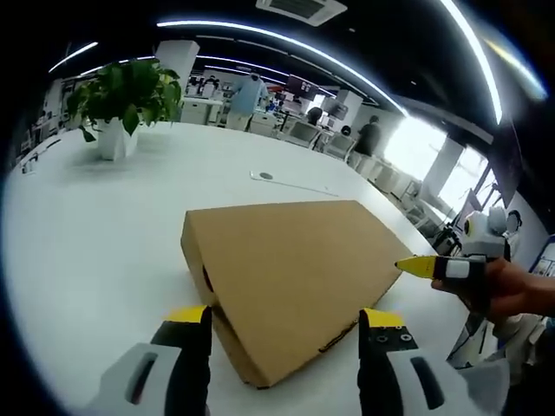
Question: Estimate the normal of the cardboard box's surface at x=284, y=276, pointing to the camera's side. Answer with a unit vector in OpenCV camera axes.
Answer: (0.33, -0.78, -0.53)

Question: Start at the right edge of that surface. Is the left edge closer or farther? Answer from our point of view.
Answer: closer

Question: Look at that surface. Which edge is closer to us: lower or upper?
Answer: lower

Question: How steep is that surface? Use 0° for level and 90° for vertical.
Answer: 2°

